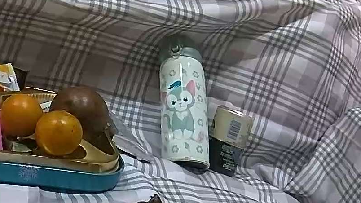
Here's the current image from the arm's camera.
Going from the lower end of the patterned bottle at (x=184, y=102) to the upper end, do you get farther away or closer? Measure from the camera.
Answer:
farther away
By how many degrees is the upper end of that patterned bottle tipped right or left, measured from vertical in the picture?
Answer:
3 degrees left
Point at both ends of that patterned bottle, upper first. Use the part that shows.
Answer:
(x=178, y=35) and (x=186, y=170)
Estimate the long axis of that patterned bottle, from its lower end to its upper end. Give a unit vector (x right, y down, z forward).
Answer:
x=-0.02, y=-0.90, z=0.45
